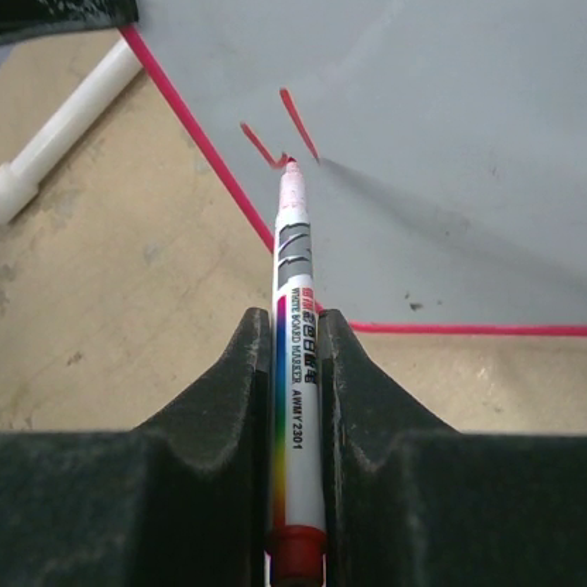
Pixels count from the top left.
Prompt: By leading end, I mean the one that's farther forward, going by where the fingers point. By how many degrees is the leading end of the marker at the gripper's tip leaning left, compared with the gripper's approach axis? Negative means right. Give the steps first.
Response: Ends: upper [291, 160]; lower [298, 586]
Axis, lower to upper (right, down, forward): x=-0.01, y=-0.61, z=0.79
Fingers: x=0.01, y=-0.77, z=0.64
Result: 1

